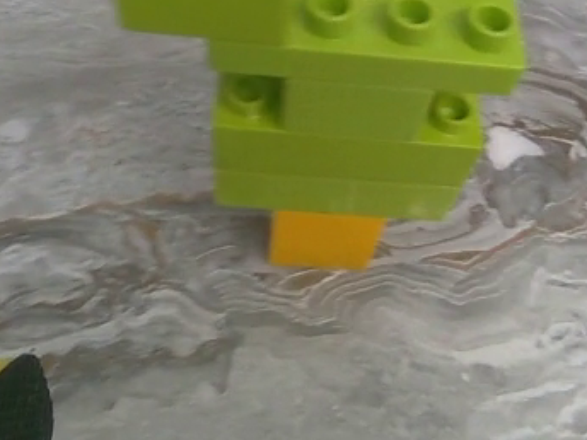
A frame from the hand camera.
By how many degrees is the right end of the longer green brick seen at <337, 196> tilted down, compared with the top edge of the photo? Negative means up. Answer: 4
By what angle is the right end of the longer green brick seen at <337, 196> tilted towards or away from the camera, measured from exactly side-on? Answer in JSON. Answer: {"direction": "away", "degrees": 5}
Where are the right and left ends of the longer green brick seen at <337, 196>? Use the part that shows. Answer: <460, 204> and <214, 188>
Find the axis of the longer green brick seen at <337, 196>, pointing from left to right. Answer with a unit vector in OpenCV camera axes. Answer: [1.00, 0.07, 0.02]
